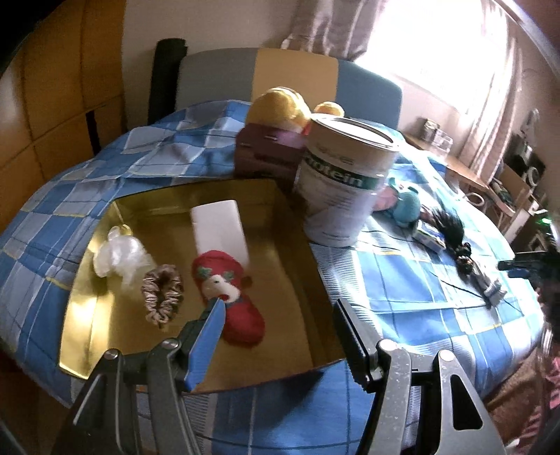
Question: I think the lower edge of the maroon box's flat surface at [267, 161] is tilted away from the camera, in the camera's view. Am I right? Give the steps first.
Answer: Normal (right, down, forward): [-0.21, 0.60, -0.77]
Result: Yes

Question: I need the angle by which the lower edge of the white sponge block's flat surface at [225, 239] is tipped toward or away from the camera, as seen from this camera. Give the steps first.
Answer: Normal (right, down, forward): [0.22, -0.48, -0.85]
Result: Toward by 26°

